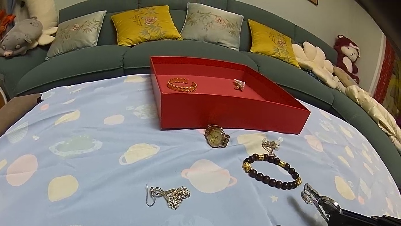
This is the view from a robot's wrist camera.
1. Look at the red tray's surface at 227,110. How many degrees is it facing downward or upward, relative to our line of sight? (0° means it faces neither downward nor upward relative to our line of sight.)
33 degrees down
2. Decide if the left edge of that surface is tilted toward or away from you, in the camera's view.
toward
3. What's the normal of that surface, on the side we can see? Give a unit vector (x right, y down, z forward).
[0.26, 0.51, -0.82]
